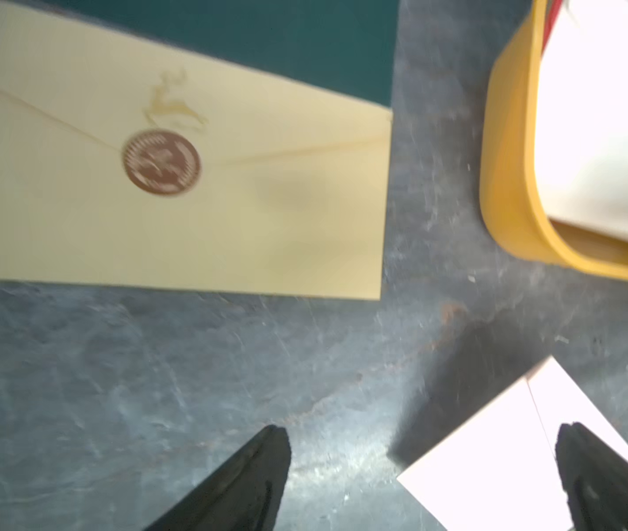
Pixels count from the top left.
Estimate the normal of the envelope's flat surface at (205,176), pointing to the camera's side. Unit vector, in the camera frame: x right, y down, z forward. (0.02, -0.02, -1.00)
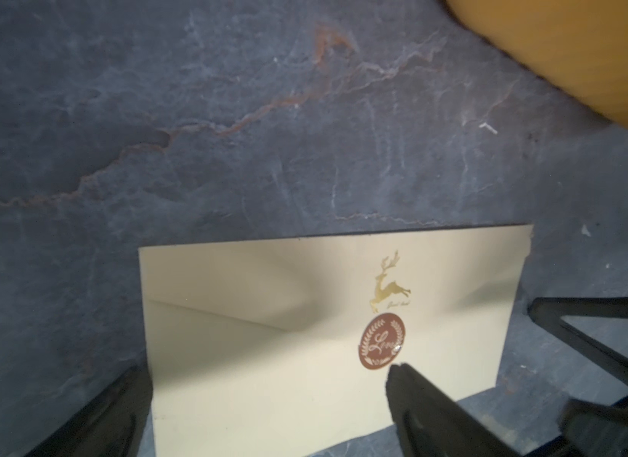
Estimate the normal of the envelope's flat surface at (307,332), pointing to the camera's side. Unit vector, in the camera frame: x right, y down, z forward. (0.49, 0.22, -0.84)
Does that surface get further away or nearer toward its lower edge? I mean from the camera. further away
